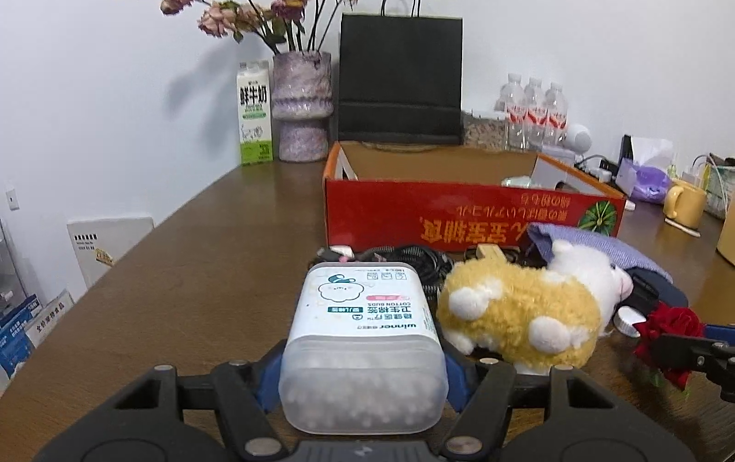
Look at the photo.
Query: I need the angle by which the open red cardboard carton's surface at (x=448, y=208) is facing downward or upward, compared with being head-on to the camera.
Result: 22° downward
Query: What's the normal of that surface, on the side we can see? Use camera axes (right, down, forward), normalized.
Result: [0.04, 0.43, -0.90]
